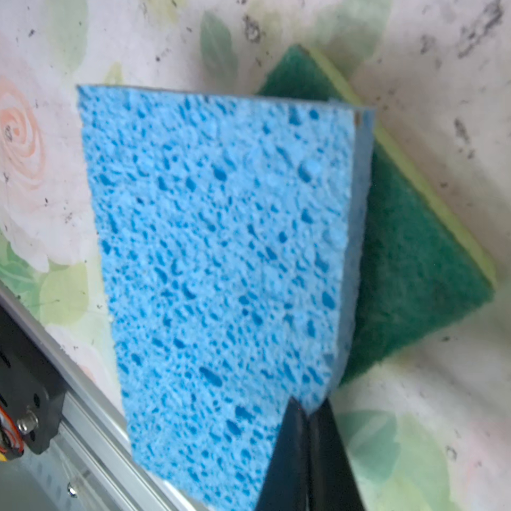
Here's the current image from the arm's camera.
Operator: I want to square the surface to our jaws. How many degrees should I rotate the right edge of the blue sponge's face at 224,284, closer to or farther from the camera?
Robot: Turn it farther from the camera by 24°.
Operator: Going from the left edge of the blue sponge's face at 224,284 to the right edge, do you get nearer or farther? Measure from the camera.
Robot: Nearer.
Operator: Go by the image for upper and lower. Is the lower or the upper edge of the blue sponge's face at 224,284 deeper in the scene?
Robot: Lower.
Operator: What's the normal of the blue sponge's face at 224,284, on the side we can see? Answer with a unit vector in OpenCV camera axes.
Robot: (-0.52, 0.35, -0.78)
